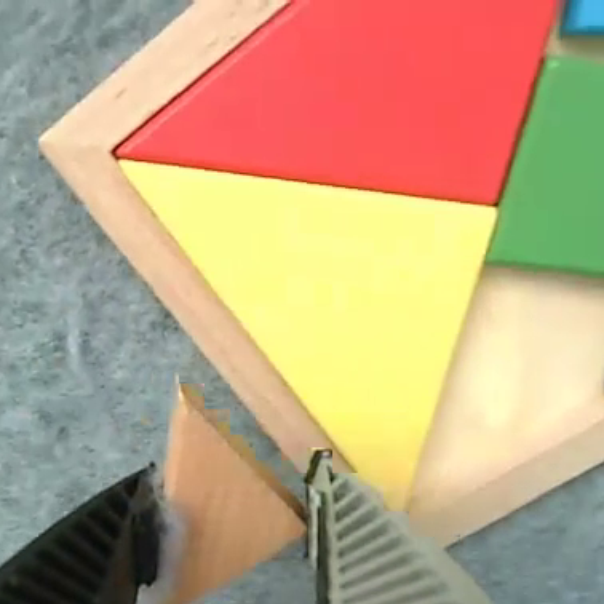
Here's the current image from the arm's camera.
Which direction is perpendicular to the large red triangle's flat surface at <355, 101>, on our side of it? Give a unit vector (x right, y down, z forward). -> [0.10, 0.32, -0.94]
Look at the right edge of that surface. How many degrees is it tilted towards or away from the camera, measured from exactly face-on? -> 9 degrees away from the camera.
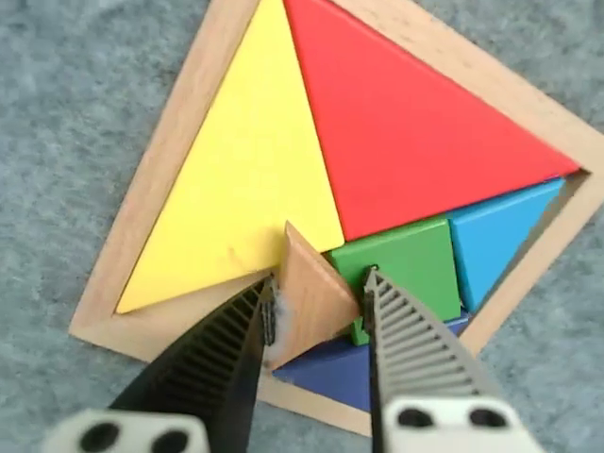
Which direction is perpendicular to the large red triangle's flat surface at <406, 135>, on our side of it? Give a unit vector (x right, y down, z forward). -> [0.10, 0.35, -0.93]
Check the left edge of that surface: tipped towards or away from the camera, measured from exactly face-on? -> Towards the camera.
